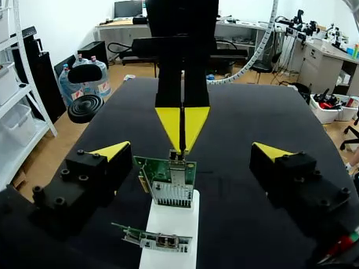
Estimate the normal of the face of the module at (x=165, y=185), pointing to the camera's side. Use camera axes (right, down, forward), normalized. [-0.09, 0.65, -0.75]
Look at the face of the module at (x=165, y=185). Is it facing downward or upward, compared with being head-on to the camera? Downward.
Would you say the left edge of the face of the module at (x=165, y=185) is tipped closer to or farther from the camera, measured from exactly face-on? Farther from the camera.
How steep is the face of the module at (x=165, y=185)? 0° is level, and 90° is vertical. 84°.
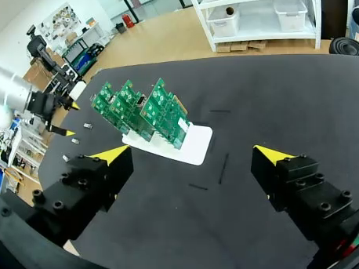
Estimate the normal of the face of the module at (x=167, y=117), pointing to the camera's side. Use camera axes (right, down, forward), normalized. [0.83, 0.14, -0.54]
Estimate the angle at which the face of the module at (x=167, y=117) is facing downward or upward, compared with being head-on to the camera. Downward by 8°.
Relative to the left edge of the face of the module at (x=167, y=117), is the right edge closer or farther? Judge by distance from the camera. Farther.
